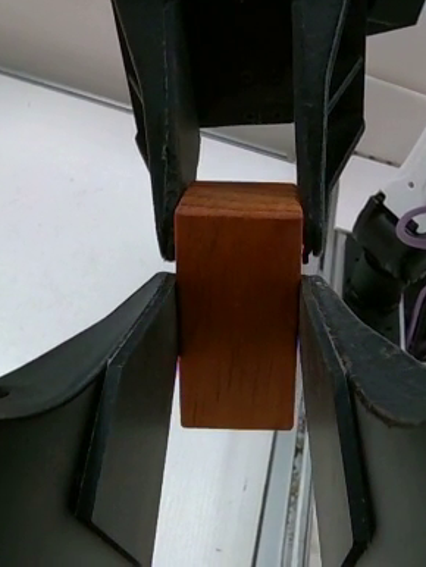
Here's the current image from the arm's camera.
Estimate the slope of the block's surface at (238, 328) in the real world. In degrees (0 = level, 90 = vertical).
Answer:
62 degrees
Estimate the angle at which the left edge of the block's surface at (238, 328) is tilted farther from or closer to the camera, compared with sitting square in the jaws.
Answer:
3 degrees farther
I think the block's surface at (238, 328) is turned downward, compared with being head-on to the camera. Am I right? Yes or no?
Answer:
Yes
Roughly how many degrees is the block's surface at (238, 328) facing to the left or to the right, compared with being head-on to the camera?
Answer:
5 degrees left
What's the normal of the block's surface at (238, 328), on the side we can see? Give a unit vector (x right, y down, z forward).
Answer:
x=-0.13, y=0.31, z=-0.94
